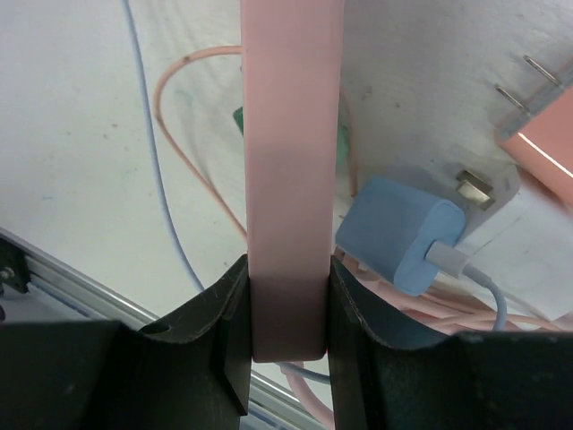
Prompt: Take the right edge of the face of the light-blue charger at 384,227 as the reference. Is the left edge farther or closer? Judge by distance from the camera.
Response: Farther.

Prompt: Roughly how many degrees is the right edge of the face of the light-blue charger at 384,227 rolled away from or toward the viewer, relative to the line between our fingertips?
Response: 42 degrees toward the viewer.

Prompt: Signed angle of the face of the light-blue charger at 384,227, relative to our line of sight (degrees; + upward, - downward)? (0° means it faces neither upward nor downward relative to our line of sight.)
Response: 20

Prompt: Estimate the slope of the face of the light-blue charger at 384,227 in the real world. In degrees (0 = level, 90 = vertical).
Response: 52 degrees.

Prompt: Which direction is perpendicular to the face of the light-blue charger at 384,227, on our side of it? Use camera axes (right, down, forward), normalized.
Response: [-0.69, -0.33, -0.65]

